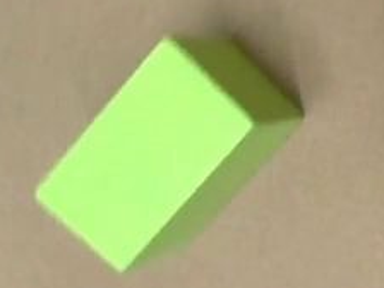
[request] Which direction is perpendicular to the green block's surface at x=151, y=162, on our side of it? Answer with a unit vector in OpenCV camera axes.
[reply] (-0.45, 0.16, -0.88)
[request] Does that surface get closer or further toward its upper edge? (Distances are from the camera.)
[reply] closer
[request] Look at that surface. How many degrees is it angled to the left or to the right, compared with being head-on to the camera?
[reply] 29° left
